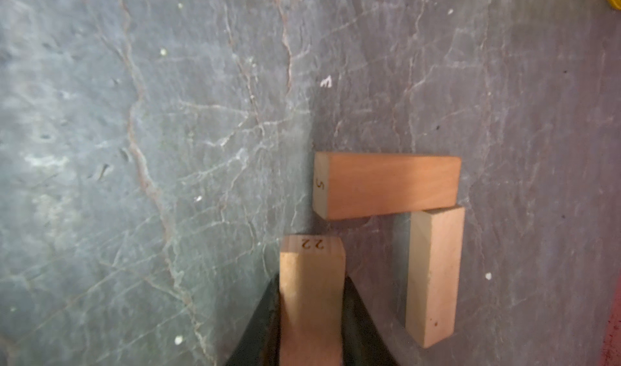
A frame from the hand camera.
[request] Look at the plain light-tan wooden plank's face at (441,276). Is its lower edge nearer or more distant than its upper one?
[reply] more distant
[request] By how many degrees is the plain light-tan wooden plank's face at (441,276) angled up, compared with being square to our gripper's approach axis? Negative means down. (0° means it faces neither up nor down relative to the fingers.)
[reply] 18
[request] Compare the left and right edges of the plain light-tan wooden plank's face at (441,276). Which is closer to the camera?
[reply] left
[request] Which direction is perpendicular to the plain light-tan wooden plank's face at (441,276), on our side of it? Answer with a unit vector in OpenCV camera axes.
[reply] x=0.37, y=0.21, z=-0.91
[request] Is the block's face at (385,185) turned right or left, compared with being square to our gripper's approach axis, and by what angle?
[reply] 24° right
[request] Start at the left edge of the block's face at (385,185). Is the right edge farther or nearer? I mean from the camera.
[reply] farther
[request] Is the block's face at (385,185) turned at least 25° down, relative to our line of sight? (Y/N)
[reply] N
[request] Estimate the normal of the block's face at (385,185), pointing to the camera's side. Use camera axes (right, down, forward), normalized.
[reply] x=0.39, y=0.19, z=-0.90
